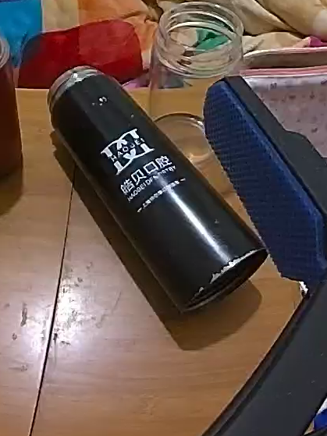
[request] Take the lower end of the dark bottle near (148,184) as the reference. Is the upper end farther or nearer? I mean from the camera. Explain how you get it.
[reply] Ends: upper (65,73); lower (231,291)
Axis, lower to upper (right, down, forward): [-0.55, -0.74, 0.39]
Result: farther
